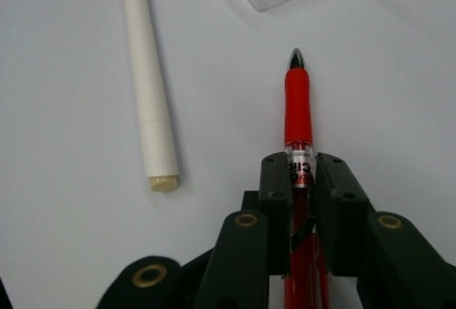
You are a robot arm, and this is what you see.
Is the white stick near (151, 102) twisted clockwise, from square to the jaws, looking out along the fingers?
Nope.
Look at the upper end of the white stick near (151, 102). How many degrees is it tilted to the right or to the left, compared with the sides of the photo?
8 degrees left.
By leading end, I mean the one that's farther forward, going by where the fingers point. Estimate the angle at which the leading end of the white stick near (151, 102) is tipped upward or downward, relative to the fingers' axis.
44 degrees up.
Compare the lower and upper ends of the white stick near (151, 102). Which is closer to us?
Lower.
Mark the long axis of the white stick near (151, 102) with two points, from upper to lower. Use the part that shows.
(136, 0) and (165, 191)
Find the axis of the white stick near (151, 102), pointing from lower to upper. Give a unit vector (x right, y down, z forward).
(-0.23, -0.84, 0.48)
